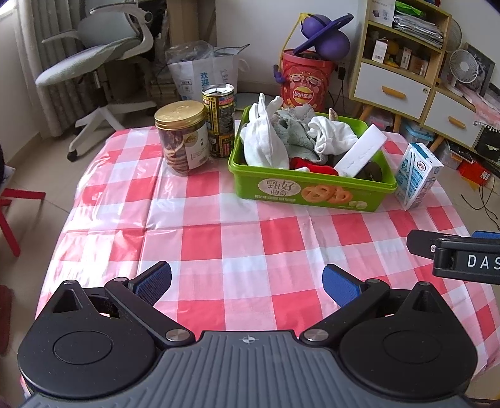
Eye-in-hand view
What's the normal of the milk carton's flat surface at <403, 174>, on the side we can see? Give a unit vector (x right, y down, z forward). [-0.97, 0.16, -0.19]
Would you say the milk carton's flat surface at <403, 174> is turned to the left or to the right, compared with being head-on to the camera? left
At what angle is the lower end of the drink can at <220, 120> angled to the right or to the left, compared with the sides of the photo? 4 deg right
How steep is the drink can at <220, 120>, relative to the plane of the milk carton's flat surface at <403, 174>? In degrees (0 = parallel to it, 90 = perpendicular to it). 1 deg
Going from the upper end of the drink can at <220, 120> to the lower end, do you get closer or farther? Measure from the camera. farther
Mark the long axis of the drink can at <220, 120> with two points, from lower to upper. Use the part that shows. <223, 157> and <218, 84>
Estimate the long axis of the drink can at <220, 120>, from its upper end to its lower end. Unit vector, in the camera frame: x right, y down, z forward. [-0.01, 0.68, 0.73]
